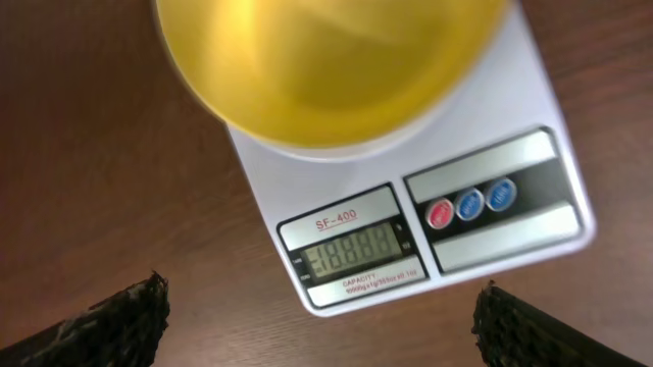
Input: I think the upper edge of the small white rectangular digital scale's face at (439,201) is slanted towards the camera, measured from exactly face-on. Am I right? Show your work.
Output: Normal (right, down, forward): (-0.22, 0.20, -0.95)
Result: Yep.
